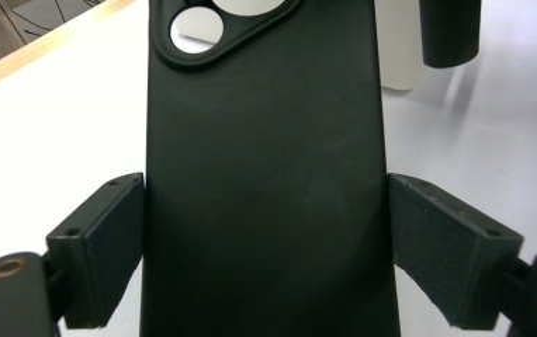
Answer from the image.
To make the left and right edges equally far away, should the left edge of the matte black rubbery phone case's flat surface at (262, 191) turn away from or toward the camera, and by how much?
turn it 3° away from the camera
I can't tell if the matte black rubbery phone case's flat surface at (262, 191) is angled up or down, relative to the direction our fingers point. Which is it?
up
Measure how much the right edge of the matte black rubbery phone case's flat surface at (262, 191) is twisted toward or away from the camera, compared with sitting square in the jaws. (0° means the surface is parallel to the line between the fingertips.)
1° toward the camera
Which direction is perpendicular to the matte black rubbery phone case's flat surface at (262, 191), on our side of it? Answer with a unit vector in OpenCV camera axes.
x=0.07, y=-0.07, z=-0.99
